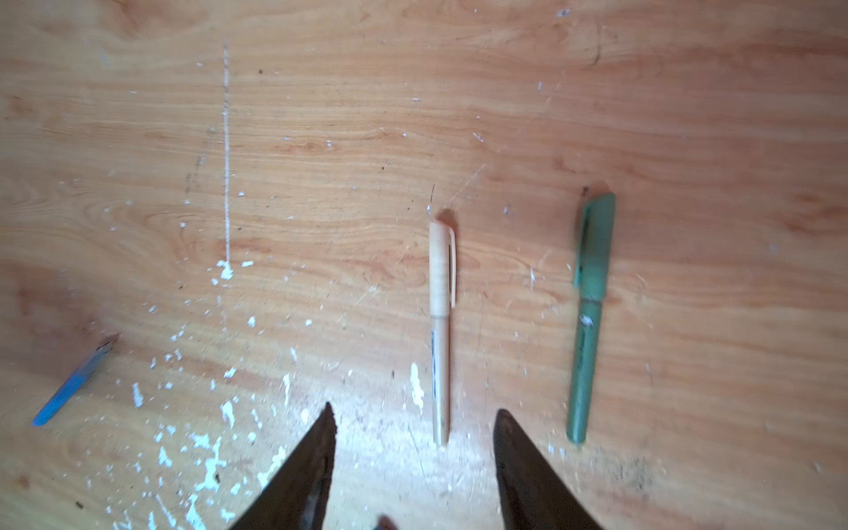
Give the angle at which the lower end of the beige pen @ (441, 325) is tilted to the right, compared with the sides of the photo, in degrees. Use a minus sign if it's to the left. -1
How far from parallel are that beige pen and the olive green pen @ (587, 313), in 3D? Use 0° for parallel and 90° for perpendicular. 4 degrees.
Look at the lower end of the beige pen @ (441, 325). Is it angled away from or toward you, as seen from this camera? Away from me.
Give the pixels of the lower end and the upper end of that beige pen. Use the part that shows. (439, 445) and (442, 221)
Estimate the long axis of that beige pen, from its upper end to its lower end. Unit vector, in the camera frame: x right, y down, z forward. x=-0.01, y=1.00, z=0.08
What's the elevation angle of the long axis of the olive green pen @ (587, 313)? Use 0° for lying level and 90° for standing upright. 1 degree.
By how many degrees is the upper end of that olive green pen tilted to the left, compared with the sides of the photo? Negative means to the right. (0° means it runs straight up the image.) -5
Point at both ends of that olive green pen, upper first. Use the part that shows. (598, 193) and (576, 443)
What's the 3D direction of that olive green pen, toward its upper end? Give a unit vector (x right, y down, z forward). x=0.08, y=-1.00, z=-0.05
